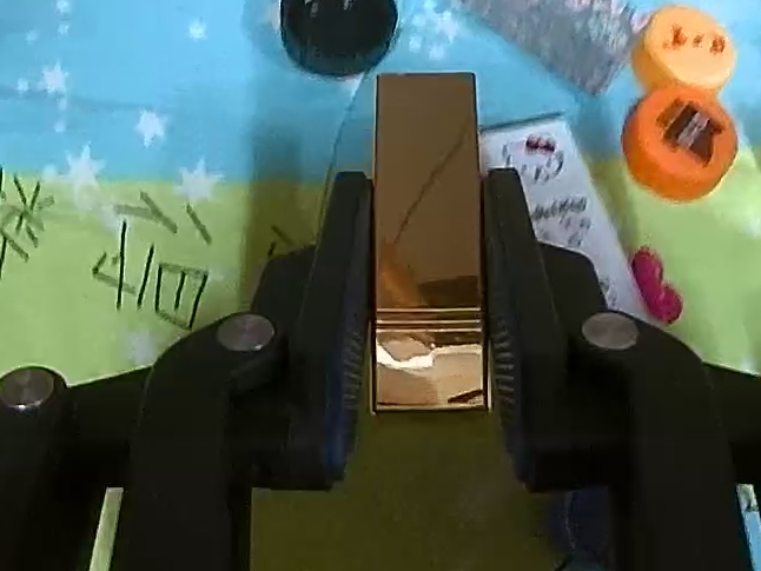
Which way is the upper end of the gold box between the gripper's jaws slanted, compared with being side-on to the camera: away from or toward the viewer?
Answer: away
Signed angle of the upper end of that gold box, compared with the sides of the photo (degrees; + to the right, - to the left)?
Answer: 2
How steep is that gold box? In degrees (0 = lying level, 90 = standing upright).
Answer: 5 deg
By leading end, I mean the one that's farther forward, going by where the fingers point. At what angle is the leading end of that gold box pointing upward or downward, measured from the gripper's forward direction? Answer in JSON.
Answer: {"direction": "up", "degrees": 40}
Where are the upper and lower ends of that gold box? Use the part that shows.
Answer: x=431, y=73 and x=421, y=414
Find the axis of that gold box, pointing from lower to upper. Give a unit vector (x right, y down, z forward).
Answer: (0.05, -0.97, 0.22)
